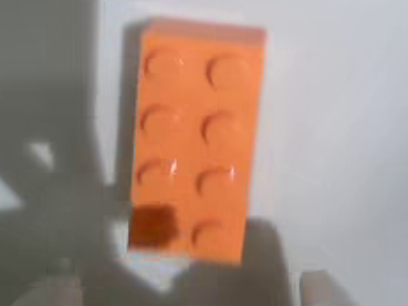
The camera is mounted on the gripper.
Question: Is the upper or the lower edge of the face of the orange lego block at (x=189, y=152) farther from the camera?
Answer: Lower.

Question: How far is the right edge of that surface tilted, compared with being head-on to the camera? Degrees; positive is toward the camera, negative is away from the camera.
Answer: 6

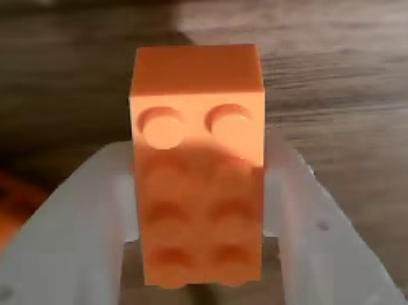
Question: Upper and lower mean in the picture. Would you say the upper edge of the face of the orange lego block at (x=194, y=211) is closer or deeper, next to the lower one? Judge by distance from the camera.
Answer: Closer.

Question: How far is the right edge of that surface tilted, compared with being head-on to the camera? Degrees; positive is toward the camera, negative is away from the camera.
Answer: -3

